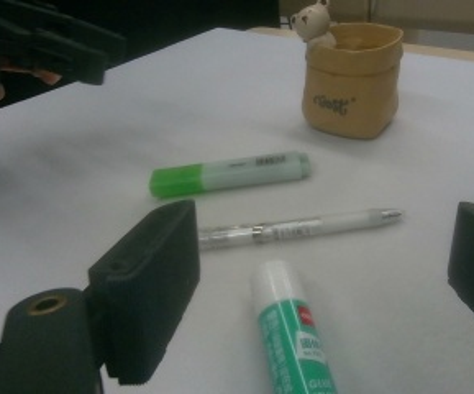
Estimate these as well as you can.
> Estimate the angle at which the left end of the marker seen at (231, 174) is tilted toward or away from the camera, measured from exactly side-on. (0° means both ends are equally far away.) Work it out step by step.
Ends: left (149, 186); right (309, 162)
Axis, right to left (right, down, forward): [-0.98, 0.15, 0.10]
Result: 6° away from the camera
